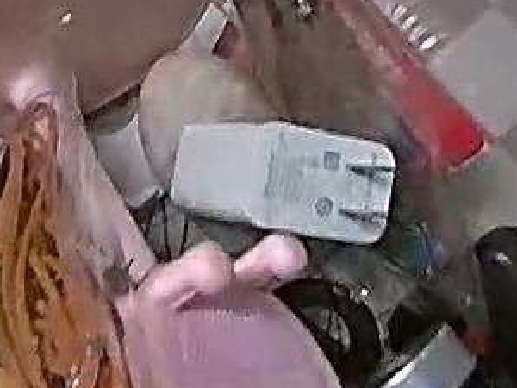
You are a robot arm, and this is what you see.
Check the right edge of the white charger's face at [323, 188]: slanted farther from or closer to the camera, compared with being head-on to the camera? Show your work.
Normal (right, down, forward): [0.43, 0.06, -0.90]
Result: Farther.
